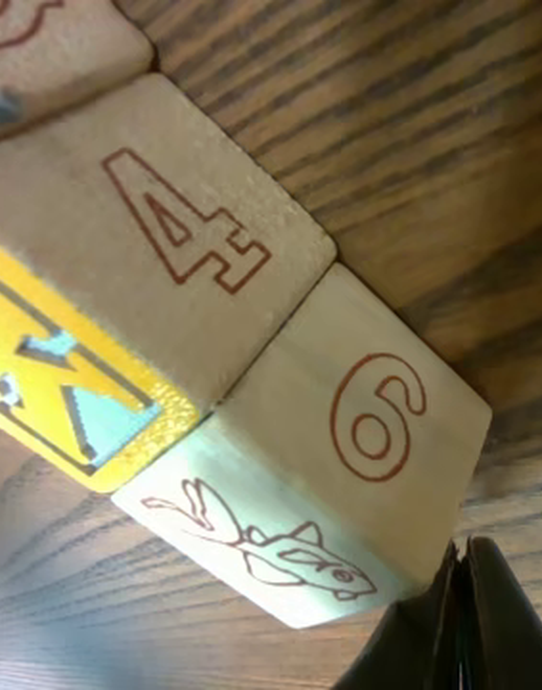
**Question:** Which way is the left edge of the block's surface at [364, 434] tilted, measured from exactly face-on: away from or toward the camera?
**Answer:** Toward the camera.

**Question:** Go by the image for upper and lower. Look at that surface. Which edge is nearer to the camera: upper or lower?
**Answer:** The lower edge.

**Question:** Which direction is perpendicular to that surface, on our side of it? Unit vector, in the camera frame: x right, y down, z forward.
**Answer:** [0.45, -0.37, -0.81]

